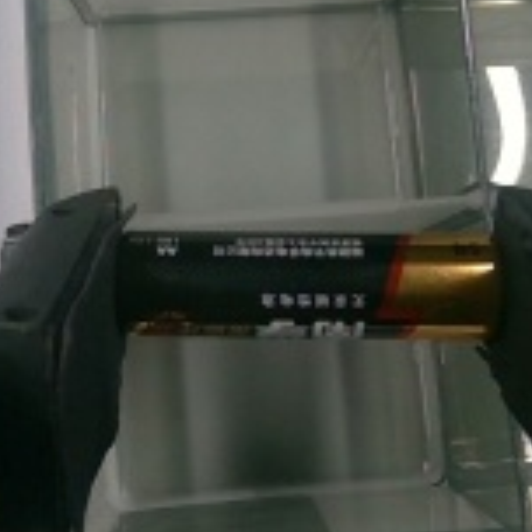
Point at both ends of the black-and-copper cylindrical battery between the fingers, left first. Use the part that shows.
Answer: [117, 283] and [498, 289]
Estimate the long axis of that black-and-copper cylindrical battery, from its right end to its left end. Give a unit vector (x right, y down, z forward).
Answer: [-1.00, -0.02, -0.04]
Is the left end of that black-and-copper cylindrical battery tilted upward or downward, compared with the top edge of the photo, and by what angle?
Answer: upward by 1°
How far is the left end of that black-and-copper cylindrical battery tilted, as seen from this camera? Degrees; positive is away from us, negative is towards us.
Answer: -5
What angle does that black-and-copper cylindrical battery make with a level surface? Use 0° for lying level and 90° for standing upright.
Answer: 0°
